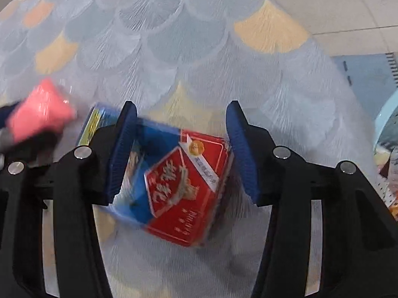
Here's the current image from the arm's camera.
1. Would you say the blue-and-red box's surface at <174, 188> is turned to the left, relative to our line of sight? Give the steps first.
Normal (right, down, forward): x=-0.15, y=-0.17, z=-0.97
Result: yes
